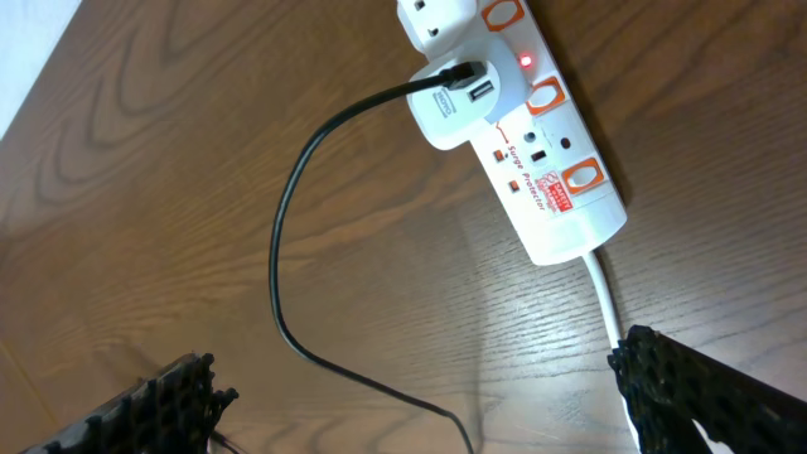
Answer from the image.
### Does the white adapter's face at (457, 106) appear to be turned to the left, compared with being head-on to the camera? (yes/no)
yes

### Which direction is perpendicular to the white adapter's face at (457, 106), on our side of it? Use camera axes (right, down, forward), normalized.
[-0.42, 0.36, -0.83]

